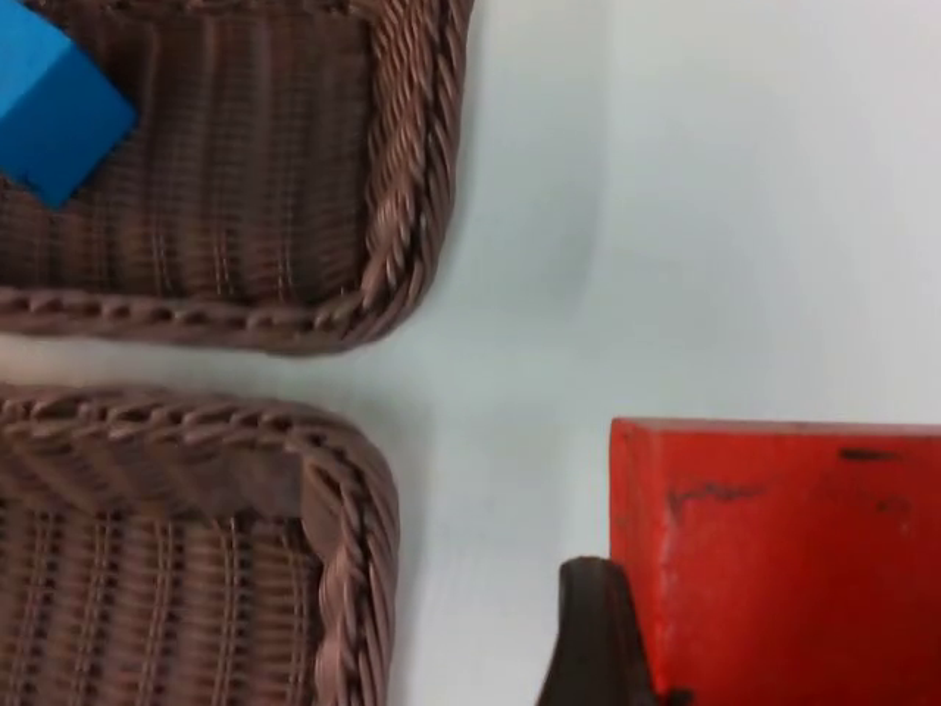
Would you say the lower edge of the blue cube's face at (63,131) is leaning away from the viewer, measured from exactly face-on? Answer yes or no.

yes

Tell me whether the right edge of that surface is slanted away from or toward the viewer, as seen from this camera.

away

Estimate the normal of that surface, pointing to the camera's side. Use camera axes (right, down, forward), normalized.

x=0.78, y=0.58, z=-0.25

